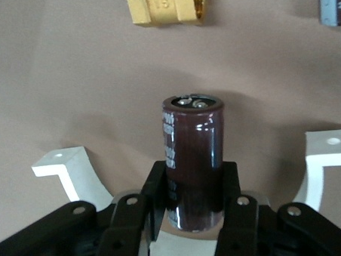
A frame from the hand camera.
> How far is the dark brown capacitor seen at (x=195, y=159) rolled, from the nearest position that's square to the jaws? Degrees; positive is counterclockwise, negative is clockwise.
-1
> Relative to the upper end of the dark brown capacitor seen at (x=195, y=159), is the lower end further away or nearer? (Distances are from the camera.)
further away
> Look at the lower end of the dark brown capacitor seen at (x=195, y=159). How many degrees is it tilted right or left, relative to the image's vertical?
0°
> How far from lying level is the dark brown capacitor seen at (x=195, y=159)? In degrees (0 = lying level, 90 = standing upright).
10°
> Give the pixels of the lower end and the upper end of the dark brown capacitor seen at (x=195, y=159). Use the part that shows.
(x=195, y=231) and (x=194, y=94)
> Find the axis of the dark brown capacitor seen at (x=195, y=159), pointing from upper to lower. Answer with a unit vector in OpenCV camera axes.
(0.03, 0.95, 0.30)
